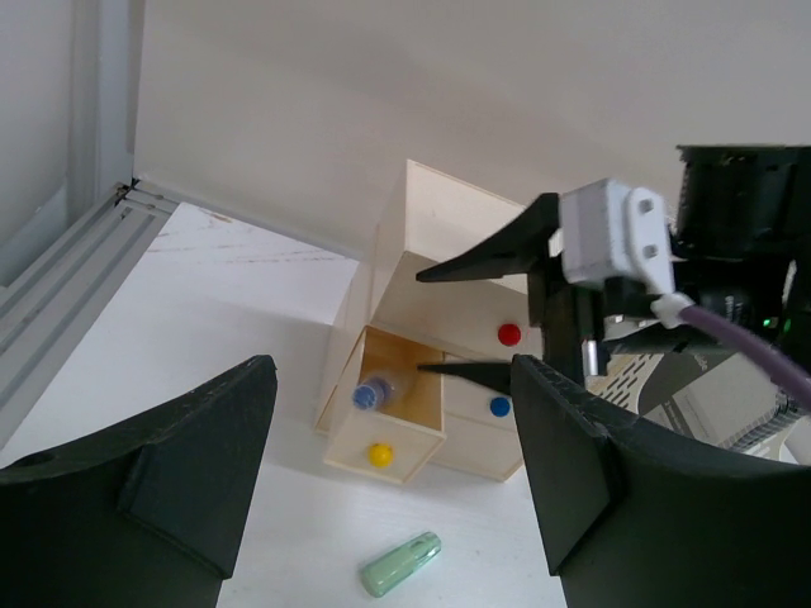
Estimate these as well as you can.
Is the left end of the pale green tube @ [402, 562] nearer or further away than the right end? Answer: nearer
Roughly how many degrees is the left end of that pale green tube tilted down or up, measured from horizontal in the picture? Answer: 34° down
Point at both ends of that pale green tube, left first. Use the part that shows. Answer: [364, 588] and [438, 537]
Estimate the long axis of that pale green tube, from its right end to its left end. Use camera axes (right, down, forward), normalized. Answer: [-0.71, 0.13, -0.69]
